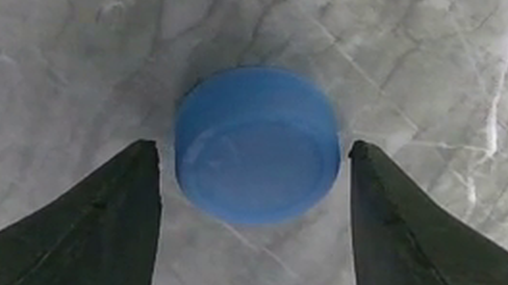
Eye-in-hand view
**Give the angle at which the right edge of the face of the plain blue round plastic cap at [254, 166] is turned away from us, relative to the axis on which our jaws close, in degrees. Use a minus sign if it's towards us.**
6

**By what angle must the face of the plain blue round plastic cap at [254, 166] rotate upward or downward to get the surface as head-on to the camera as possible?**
turn it upward by 40°

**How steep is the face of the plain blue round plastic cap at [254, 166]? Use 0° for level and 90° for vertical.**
3°

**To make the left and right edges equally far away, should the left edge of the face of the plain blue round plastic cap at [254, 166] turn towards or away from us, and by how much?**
turn it away from us by 5°

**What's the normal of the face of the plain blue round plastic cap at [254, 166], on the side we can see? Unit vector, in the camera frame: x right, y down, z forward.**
x=0.06, y=0.62, z=-0.78

